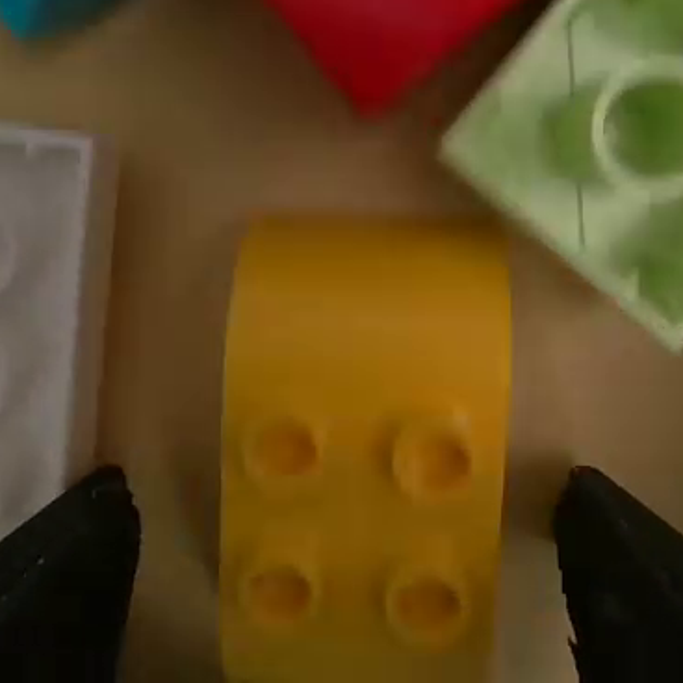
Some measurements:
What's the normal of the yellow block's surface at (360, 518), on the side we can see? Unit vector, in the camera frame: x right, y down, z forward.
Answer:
(-0.10, 0.20, -0.98)
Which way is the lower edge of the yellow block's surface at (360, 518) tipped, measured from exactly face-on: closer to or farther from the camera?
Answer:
Farther from the camera
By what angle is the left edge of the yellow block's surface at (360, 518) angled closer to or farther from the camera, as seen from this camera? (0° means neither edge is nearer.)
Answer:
5° farther from the camera
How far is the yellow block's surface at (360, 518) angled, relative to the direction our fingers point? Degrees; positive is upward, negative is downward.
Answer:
22
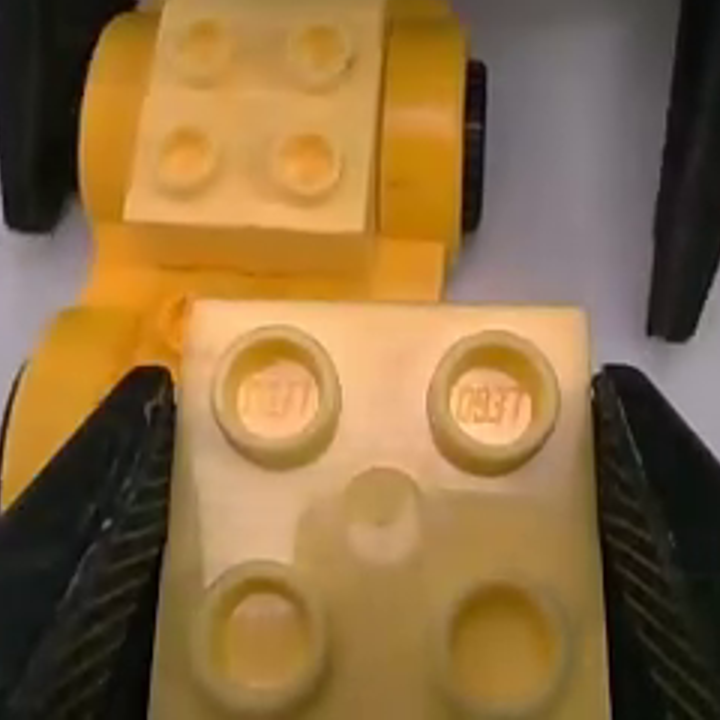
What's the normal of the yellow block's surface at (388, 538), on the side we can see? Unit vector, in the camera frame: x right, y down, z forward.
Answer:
(-0.01, -0.21, -0.98)
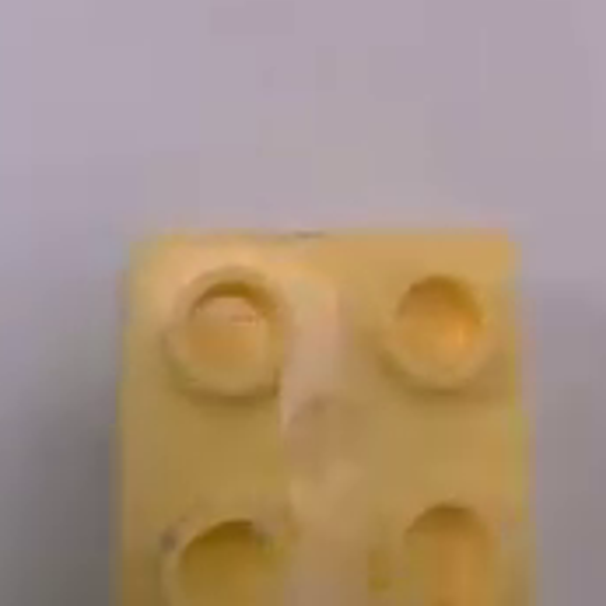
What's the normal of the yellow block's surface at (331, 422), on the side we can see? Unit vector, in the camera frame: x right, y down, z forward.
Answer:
(0.13, -0.18, -0.97)
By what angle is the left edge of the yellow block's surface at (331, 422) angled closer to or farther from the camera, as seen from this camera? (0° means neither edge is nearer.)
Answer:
8° closer to the camera
